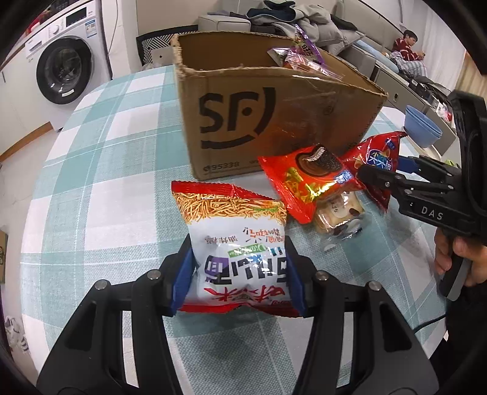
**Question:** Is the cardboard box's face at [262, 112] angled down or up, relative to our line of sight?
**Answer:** down

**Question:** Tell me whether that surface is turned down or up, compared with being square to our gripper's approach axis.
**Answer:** down

